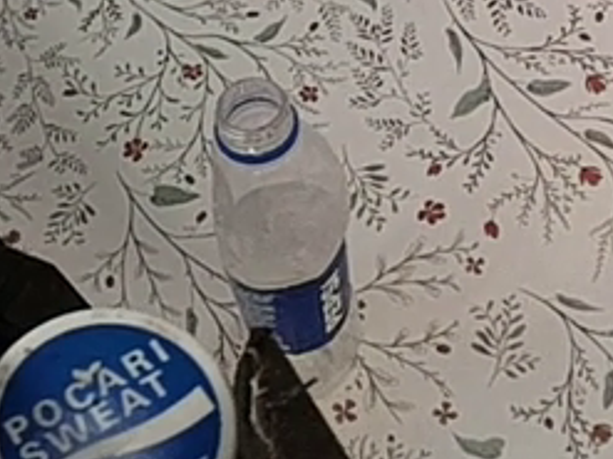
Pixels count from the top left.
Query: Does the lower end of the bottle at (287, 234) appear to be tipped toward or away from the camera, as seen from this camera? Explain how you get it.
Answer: Ends: lower (323, 390); upper (249, 78)
Axis, upper to lower (right, down, forward): x=0.13, y=0.59, z=0.79
Result: away
